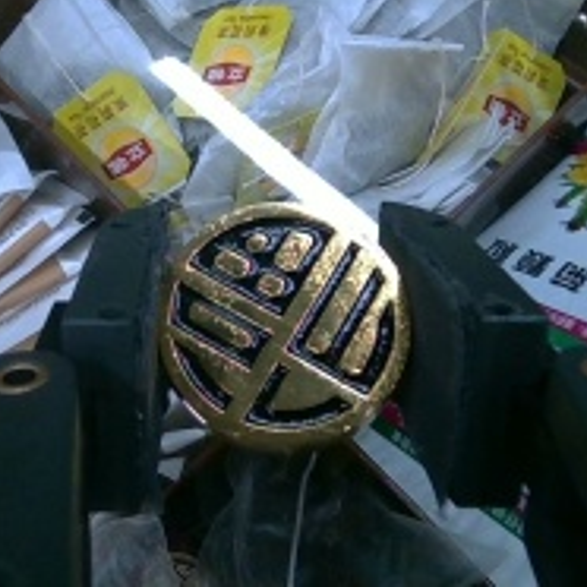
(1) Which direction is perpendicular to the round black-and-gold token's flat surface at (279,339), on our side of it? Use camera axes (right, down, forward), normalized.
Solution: x=0.01, y=-0.36, z=-0.93
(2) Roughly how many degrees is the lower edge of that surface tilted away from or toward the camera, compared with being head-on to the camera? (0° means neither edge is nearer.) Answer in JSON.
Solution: {"direction": "toward", "degrees": 17}
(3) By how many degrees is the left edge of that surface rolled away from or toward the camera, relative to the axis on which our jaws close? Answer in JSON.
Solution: {"direction": "away", "degrees": 6}
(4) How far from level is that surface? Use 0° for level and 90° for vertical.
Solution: 5°.
